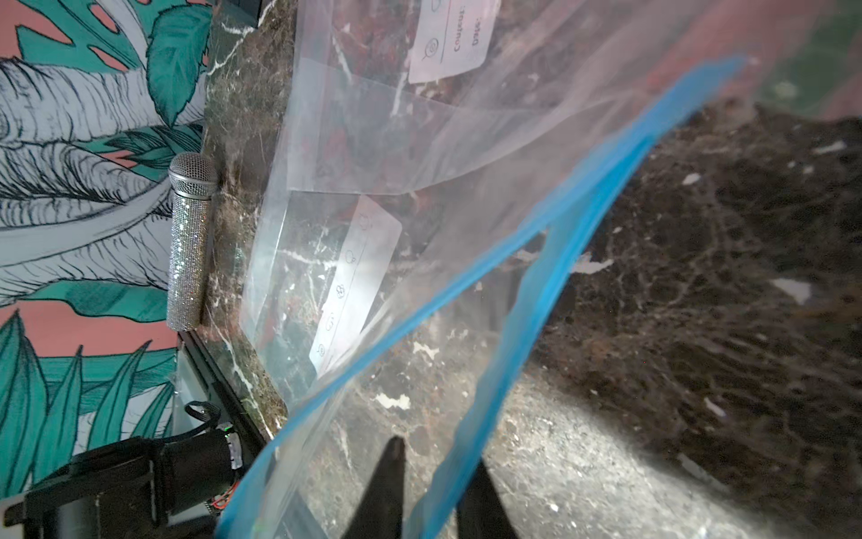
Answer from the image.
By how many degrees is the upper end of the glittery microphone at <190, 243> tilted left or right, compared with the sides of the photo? 3° right
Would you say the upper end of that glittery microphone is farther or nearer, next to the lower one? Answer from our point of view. nearer
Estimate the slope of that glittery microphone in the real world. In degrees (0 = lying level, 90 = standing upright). 3°
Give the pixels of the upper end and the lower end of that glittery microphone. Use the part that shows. <195, 152> and <184, 332>
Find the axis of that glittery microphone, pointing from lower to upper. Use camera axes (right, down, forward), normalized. [0.33, -0.89, -0.31]
